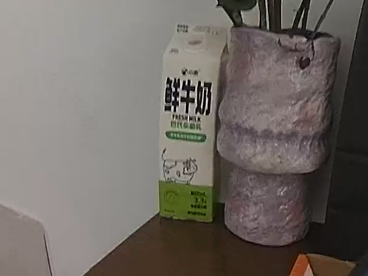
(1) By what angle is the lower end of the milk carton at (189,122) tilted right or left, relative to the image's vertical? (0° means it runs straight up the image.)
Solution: 4° left.
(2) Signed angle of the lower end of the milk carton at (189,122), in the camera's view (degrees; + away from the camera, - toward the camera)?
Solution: 14
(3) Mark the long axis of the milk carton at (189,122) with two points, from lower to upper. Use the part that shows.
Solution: (187,220) and (199,24)
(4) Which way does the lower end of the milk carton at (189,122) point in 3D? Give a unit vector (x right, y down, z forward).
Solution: (-0.05, 0.96, 0.26)
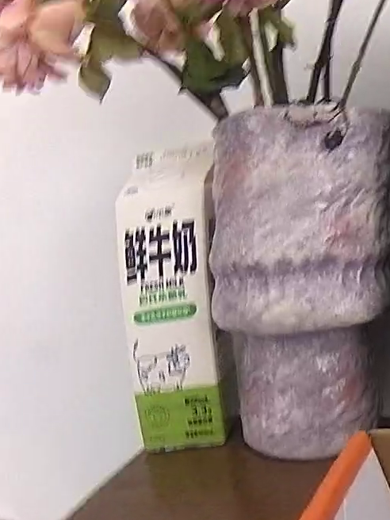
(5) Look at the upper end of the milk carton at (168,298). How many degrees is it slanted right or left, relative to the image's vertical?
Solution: 5° left.
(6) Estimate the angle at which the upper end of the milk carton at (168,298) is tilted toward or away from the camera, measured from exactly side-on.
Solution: 5° toward the camera.
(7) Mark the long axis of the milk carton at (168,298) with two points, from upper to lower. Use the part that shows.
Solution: (162,145) and (189,451)
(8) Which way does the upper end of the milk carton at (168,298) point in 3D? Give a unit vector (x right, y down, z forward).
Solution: (-0.11, -0.99, -0.03)
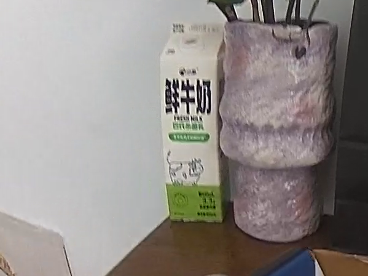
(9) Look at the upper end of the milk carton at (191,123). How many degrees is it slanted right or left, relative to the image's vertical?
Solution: 3° left.
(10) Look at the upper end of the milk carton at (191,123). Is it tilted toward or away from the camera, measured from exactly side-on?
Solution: Toward the camera.
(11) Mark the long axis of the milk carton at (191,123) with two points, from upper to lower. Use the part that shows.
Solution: (190,24) and (201,223)
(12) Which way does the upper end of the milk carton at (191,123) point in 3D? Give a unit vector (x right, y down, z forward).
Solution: (-0.08, -0.97, -0.25)
